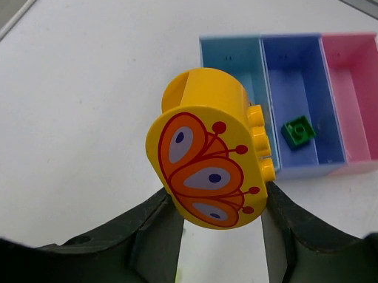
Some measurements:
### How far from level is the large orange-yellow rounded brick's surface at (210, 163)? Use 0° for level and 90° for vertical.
52 deg.

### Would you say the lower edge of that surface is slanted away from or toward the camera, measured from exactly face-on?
Away.

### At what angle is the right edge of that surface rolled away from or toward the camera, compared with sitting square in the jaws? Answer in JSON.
{"direction": "toward", "degrees": 2}

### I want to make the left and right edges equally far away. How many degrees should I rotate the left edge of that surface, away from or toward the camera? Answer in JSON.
{"turn": "toward", "degrees": 7}

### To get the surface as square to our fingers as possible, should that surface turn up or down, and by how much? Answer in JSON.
{"turn": "down", "degrees": 15}

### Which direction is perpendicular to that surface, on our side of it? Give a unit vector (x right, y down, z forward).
(-0.16, 0.55, -0.82)

